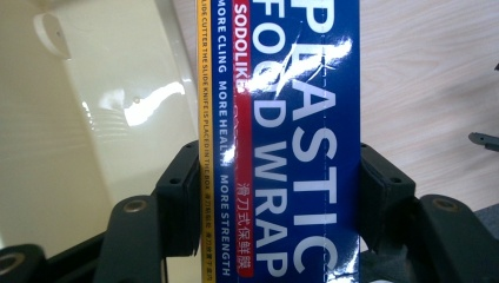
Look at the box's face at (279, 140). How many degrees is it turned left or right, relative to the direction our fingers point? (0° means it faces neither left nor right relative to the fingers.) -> 2 degrees right.
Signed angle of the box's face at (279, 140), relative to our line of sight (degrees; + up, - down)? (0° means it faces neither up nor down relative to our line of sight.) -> -1
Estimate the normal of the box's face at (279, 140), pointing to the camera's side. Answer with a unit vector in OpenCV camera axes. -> (0.03, 0.02, -1.00)
